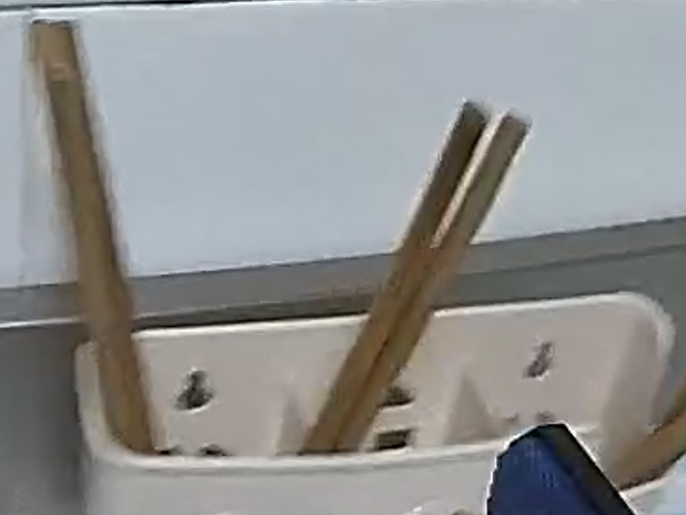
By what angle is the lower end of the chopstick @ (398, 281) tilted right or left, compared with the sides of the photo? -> 26° left
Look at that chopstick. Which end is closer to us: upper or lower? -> the upper end
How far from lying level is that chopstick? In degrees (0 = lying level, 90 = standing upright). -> 75°
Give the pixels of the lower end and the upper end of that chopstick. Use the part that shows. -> (310, 454) and (478, 104)
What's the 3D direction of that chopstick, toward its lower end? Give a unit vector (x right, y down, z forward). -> [-0.37, 0.83, 0.42]
